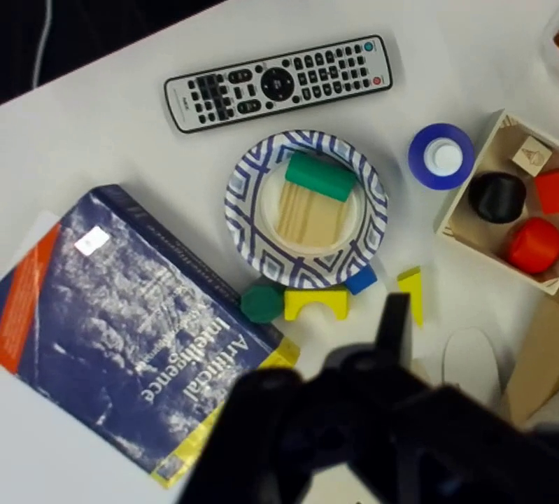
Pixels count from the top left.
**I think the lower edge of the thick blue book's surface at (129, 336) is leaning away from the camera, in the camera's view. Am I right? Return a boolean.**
true

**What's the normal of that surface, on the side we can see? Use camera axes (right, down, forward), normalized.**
[-0.16, 0.19, -0.97]

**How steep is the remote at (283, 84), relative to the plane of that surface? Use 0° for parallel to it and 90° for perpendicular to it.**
1°

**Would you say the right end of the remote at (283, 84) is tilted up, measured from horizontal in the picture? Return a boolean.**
true

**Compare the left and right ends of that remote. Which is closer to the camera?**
right

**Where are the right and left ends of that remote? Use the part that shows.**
(388, 60) and (169, 111)

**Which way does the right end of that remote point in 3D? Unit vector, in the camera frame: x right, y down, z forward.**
[0.94, -0.26, -0.23]

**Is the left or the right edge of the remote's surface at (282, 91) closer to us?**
right

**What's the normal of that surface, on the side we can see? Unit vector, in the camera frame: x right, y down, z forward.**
[-0.19, 0.20, -0.96]

